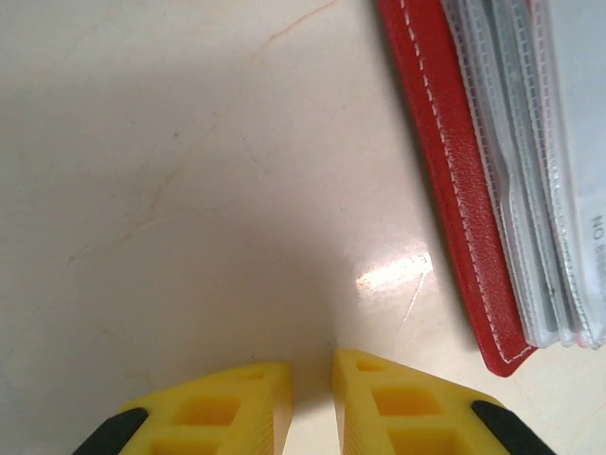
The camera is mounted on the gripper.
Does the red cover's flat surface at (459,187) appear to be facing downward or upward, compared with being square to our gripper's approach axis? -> up
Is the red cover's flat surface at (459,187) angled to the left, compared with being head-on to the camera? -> no
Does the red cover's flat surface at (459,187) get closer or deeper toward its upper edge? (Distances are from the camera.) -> closer
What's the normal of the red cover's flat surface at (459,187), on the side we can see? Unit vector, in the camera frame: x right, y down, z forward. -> x=0.25, y=0.25, z=-0.93
